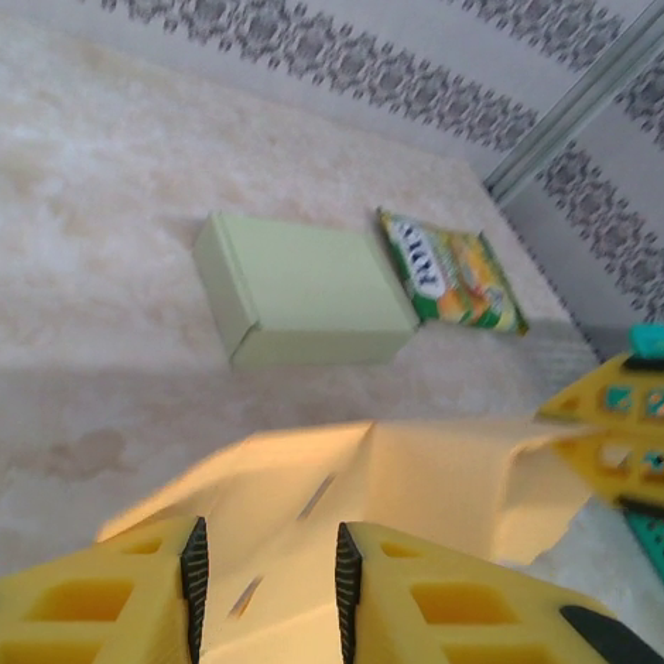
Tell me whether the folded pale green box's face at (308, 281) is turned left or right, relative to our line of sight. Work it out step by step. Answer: Normal (right, down, forward): [0.53, -0.57, -0.63]
Result: right
